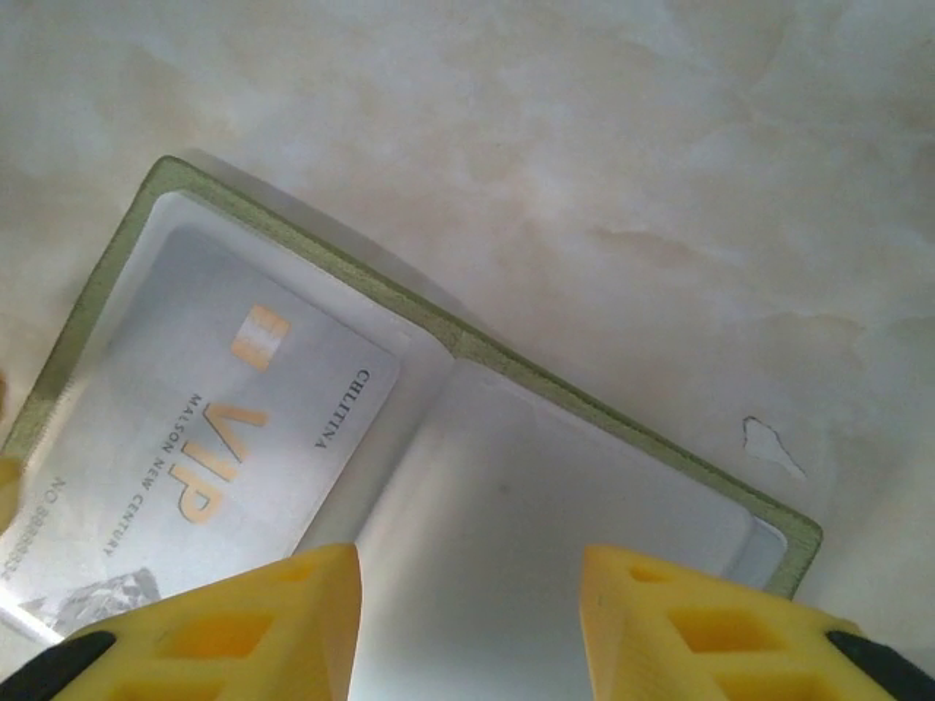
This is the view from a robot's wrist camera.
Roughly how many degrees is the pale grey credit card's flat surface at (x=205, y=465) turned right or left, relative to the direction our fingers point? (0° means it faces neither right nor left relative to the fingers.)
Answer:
4 deg left
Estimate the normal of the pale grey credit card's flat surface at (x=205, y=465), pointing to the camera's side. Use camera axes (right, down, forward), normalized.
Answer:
(-0.06, -0.03, -1.00)
